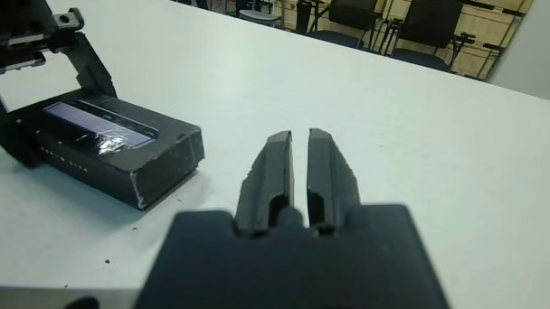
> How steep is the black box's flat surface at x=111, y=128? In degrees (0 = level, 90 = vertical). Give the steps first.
Normal (right, down, forward): [0.04, -0.79, -0.62]
Up: [0.12, -0.80, -0.59]
Result: 5°
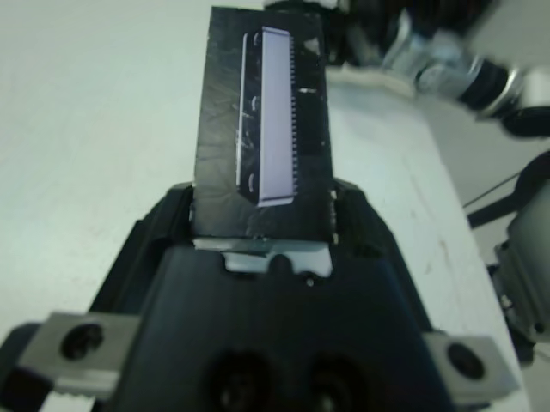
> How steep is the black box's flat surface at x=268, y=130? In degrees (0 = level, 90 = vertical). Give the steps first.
Normal (right, down, forward): [0.08, -0.32, -0.94]
Up: [0.26, -0.53, -0.81]
Result: 18°
